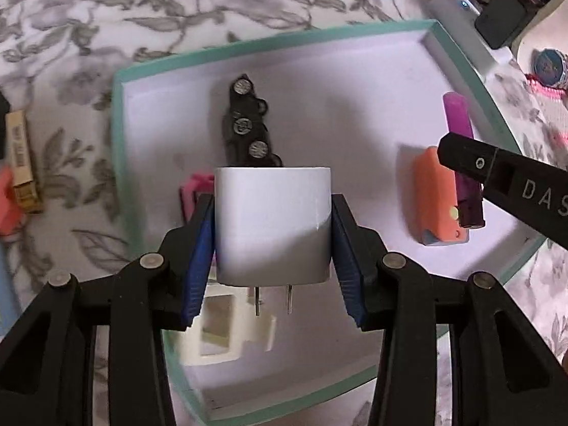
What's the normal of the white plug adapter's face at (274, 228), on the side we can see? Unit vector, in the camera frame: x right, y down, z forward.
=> [0.17, 0.05, -0.98]
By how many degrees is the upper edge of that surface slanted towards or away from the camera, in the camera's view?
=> 6° towards
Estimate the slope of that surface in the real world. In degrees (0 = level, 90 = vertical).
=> 15°
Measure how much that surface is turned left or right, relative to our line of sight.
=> 8° right
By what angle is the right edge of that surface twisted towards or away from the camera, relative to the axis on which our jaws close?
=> 6° away
